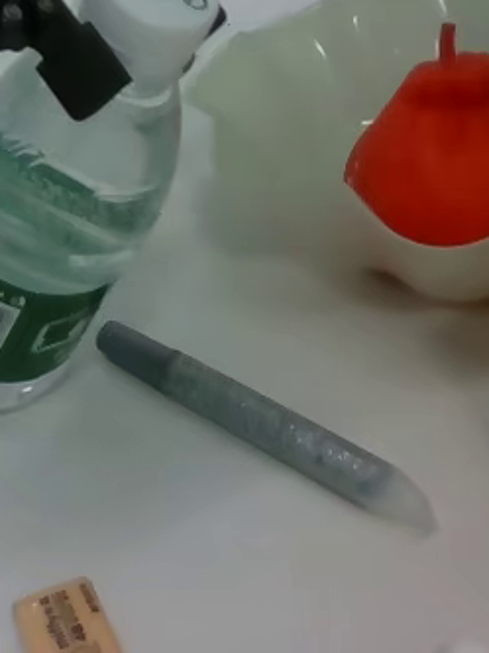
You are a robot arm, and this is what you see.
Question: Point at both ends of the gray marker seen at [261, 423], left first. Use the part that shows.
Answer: [100, 333] and [437, 522]

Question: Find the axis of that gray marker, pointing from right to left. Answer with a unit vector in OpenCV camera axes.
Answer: [-0.76, -0.37, 0.54]

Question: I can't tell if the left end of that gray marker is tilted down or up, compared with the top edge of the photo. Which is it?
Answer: up

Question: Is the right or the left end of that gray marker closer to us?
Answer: the right end

